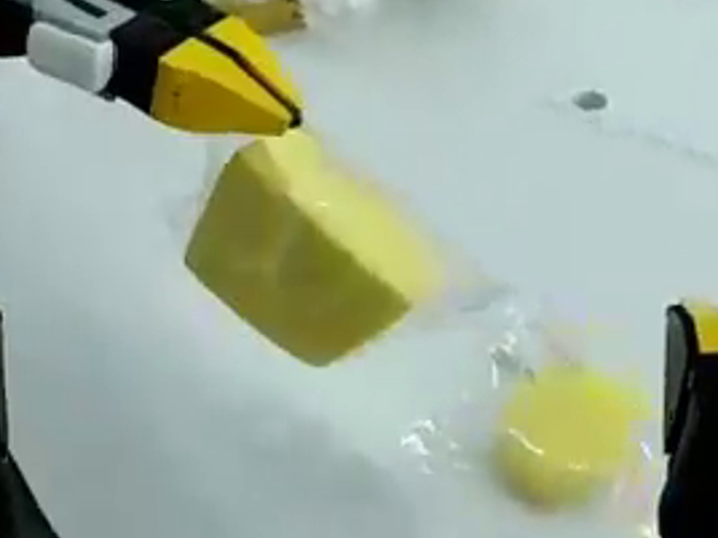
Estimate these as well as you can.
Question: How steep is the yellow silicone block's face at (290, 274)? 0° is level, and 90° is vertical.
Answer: 74 degrees

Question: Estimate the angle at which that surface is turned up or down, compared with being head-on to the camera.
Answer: down by 33 degrees

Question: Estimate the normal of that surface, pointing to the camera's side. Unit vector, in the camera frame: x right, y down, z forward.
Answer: x=-0.35, y=0.49, z=-0.80

